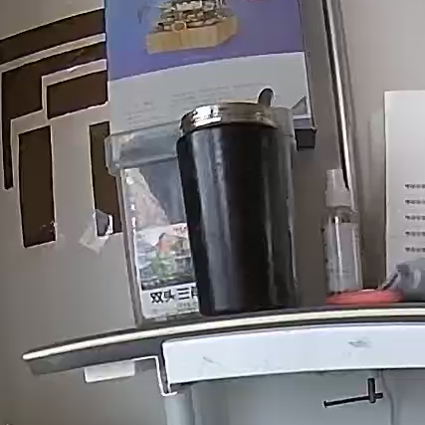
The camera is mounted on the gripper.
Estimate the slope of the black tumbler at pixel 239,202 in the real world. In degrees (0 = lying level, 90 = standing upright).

87°

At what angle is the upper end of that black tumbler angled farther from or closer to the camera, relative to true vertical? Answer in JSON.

{"direction": "closer", "degrees": 2}

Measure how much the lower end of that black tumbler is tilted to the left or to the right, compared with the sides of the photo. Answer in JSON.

{"direction": "right", "degrees": 3}

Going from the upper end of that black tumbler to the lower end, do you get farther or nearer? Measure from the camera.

nearer

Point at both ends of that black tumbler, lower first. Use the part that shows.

245,314 and 233,91

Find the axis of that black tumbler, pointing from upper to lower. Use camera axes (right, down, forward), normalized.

(0.07, 0.99, -0.13)

